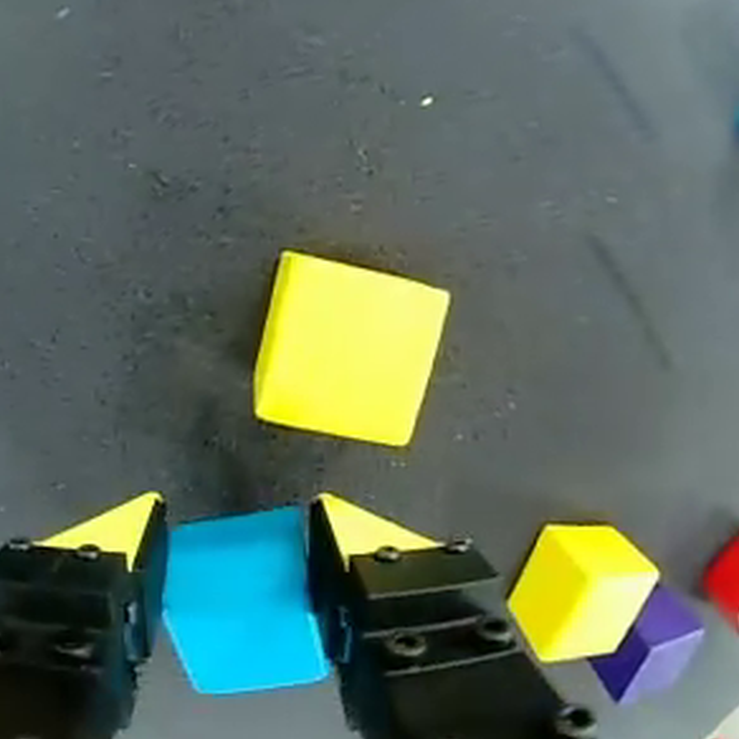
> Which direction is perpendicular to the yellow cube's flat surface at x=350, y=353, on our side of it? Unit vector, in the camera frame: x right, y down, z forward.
[0.22, 0.25, -0.94]
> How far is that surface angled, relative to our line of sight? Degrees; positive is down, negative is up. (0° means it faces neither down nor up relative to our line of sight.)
13
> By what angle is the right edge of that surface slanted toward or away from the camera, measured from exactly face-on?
away by 11 deg
